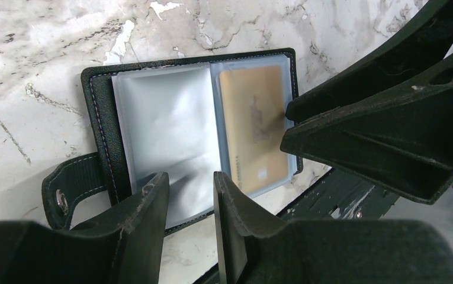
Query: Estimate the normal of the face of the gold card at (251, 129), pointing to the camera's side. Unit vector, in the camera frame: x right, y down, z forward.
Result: [0.58, 0.12, -0.81]
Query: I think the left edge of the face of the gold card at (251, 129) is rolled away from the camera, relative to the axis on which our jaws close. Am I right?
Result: no
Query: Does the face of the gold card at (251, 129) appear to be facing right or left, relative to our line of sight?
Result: right
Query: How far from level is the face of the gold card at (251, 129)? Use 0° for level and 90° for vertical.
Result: 4°
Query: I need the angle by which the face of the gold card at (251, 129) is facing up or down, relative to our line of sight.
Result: down by 6°
